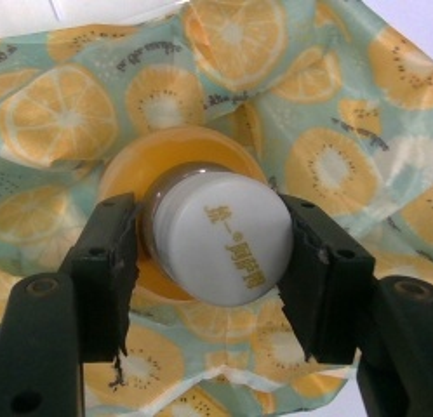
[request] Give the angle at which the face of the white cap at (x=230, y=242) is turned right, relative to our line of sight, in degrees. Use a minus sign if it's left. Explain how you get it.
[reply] Normal (right, down, forward): x=0.26, y=0.03, z=-0.96
Result: 17
